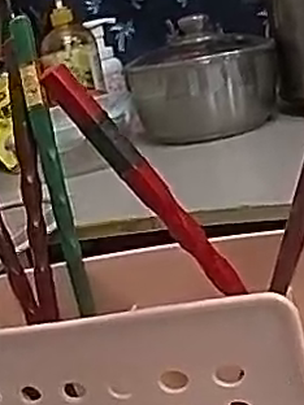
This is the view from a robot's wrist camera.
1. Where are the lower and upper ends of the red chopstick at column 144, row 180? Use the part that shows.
column 241, row 296 and column 45, row 68
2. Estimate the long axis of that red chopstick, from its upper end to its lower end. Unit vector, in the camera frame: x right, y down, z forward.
(0.62, 0.74, 0.25)
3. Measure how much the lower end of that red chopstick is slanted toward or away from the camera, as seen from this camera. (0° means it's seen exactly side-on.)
away by 13°
